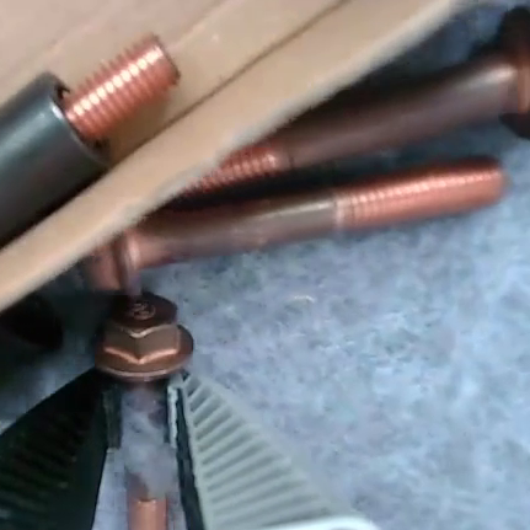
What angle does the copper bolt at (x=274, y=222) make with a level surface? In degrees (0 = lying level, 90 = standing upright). 0 degrees
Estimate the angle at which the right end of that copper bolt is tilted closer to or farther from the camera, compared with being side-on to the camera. 7 degrees farther
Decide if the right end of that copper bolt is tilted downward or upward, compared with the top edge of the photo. up
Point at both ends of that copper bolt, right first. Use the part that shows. (x=504, y=176) and (x=81, y=259)
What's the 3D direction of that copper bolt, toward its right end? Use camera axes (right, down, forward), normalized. x=0.98, y=-0.18, z=0.08
